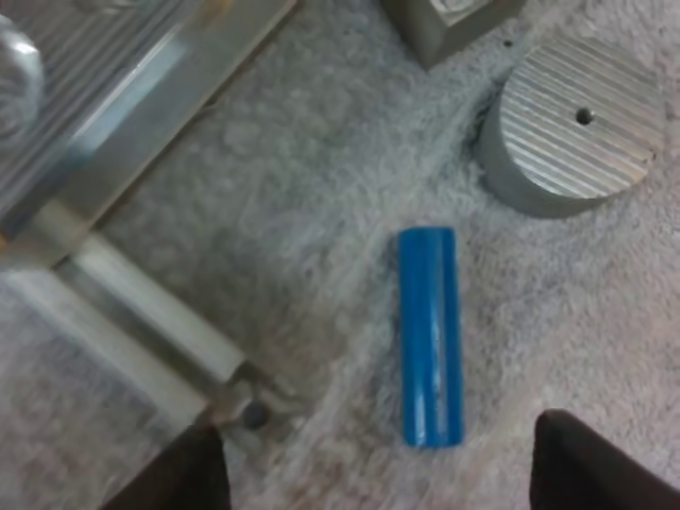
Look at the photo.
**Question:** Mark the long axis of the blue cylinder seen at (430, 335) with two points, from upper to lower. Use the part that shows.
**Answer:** (425, 227) and (434, 447)

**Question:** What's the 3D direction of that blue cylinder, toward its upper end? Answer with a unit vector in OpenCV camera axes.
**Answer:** [-0.02, -0.99, 0.15]

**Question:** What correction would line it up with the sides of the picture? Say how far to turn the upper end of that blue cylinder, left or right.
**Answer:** turn it right by 2°

